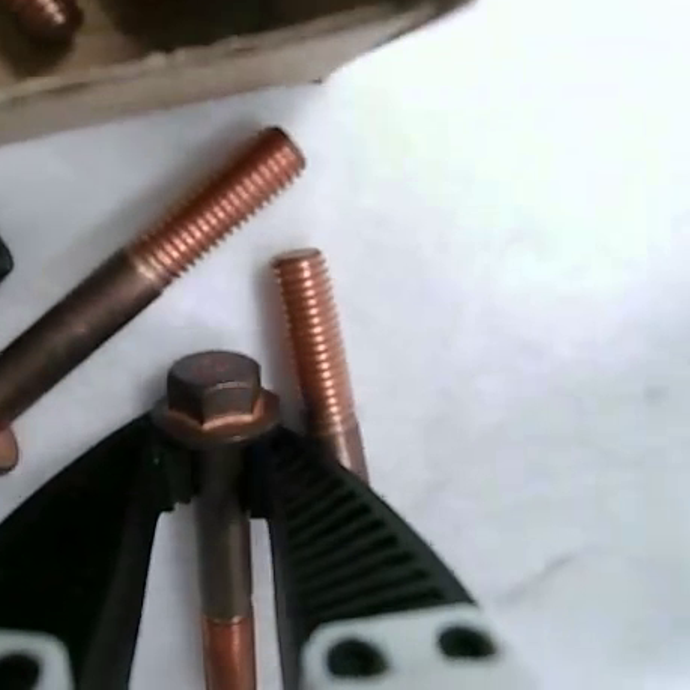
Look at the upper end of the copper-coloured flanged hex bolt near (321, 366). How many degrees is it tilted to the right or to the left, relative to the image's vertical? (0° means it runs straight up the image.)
12 degrees left
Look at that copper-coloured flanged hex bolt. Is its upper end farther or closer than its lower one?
closer
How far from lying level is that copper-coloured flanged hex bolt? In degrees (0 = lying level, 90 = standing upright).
0 degrees
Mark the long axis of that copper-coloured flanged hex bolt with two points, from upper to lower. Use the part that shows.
(297, 251) and (346, 484)
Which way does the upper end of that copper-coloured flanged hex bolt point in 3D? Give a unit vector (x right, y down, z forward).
[-0.18, -0.94, -0.29]
